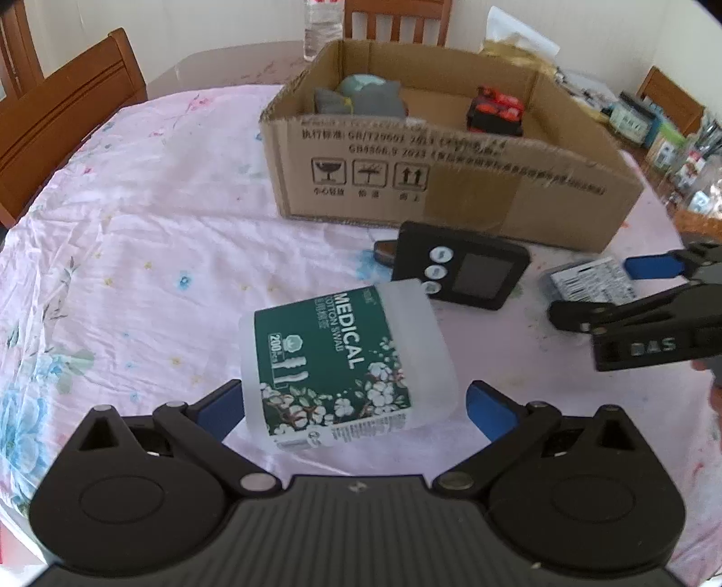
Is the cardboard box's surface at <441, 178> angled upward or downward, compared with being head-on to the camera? downward
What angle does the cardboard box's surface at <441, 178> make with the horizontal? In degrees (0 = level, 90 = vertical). 90 degrees
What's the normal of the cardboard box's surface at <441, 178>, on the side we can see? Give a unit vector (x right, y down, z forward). (-0.09, 0.82, -0.56)
